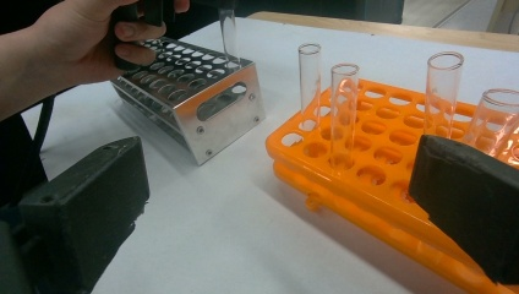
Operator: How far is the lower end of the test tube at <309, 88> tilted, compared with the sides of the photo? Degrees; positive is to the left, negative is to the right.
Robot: -1
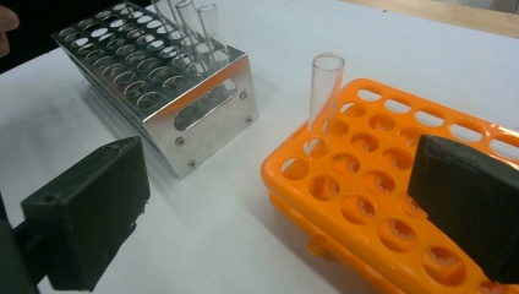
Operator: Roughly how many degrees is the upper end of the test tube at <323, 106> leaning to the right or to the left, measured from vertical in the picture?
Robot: 9° right
